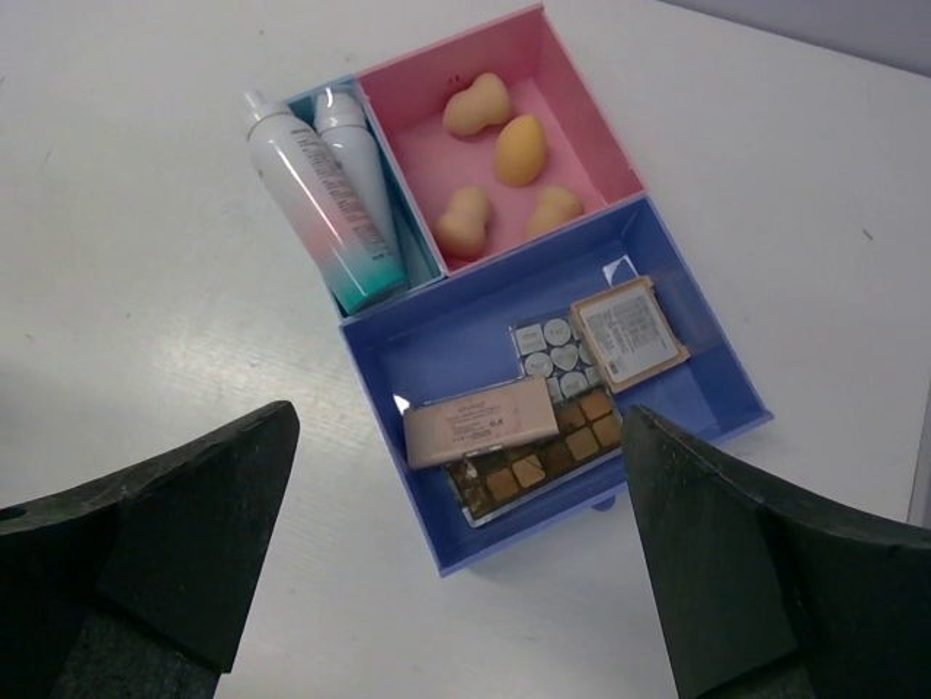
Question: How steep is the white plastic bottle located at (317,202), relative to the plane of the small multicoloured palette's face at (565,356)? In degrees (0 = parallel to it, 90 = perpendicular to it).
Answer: 10 degrees

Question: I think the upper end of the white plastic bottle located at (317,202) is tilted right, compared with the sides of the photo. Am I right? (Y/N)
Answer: N

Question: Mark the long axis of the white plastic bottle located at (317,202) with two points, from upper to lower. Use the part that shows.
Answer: (250,91) and (377,301)

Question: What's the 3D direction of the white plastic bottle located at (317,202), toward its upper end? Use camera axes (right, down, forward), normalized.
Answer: [-0.52, -0.85, 0.03]

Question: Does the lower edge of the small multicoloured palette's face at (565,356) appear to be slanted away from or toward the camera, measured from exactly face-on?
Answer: toward the camera

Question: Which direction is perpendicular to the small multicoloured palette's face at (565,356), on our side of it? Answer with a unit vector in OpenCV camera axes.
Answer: [-0.02, -0.23, -0.97]

